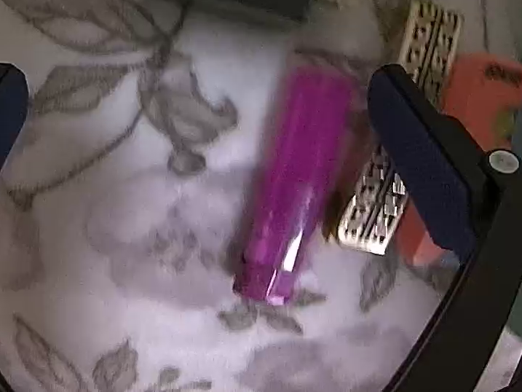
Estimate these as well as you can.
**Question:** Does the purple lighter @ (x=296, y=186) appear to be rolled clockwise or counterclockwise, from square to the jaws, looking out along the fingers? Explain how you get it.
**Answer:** Ends: upper (x=327, y=67); lower (x=257, y=301)
Axis, lower to upper (right, down, forward): [0.25, -0.94, -0.24]
Fingers: [-0.14, -0.73, 0.66]
Result: CW

